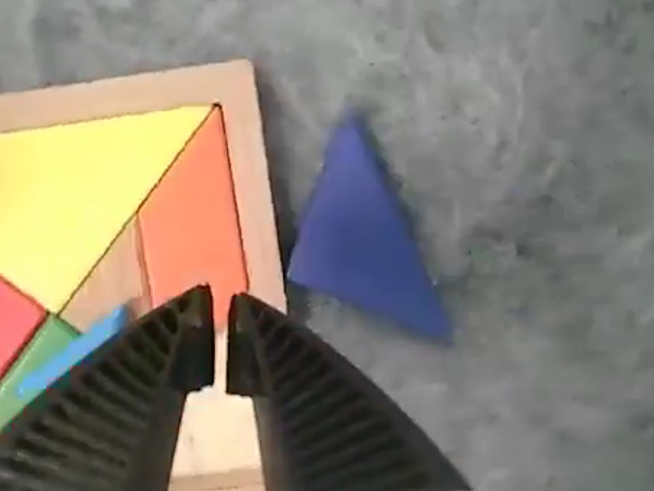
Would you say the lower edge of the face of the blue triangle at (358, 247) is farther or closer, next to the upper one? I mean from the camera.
farther
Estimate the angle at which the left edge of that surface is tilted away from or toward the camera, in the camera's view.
toward the camera by 7°
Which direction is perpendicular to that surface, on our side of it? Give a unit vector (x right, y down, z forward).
(0.08, 0.17, -0.98)
